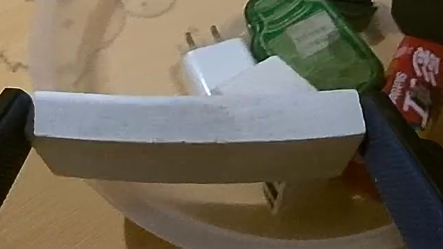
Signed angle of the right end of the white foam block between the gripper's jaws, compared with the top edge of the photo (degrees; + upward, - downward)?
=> -1
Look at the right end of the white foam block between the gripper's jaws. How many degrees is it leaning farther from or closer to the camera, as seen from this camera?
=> 3° farther
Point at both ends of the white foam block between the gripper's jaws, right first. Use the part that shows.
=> (364, 136) and (31, 132)
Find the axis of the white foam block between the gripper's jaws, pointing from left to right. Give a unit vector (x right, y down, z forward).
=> (0.99, 0.01, 0.10)
